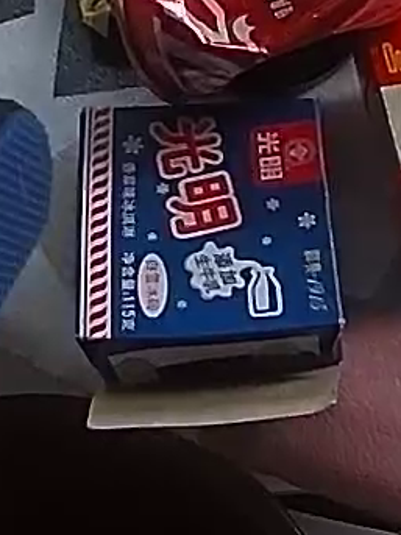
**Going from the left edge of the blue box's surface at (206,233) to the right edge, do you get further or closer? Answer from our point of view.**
closer

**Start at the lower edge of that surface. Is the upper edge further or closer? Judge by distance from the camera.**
further

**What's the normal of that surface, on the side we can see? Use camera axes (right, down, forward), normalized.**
[-0.14, -0.41, -0.90]

